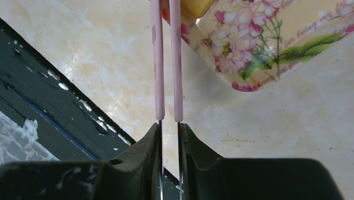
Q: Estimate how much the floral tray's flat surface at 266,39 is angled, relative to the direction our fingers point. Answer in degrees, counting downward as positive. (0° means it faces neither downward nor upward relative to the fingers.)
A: -23
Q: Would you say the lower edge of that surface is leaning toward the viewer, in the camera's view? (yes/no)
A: No
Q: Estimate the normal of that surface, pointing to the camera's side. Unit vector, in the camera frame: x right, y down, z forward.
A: (-0.22, 0.43, -0.88)
